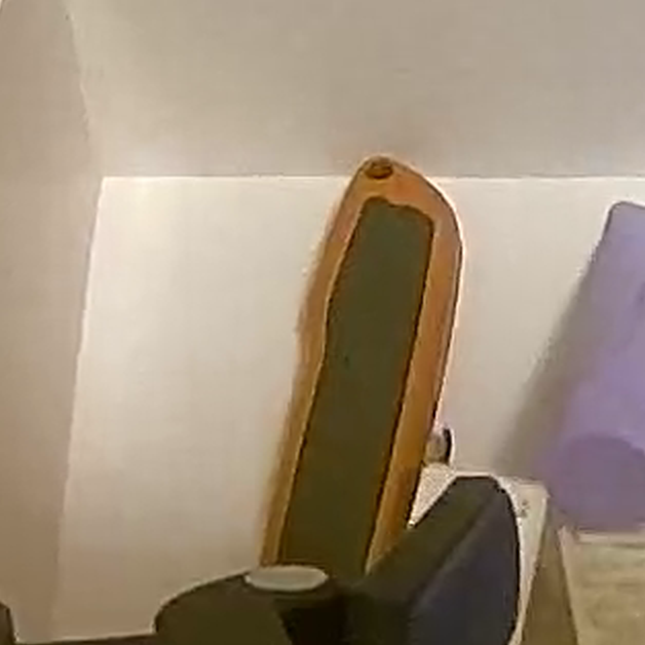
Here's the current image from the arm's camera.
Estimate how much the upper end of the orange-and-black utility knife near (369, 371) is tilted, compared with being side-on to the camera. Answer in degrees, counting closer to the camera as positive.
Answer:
-31
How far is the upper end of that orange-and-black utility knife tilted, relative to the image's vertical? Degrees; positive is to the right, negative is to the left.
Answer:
11
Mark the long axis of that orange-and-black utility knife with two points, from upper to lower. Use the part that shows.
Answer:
(411, 166) and (332, 577)
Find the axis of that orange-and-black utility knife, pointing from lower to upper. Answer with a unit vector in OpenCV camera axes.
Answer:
(0.19, -0.83, 0.53)
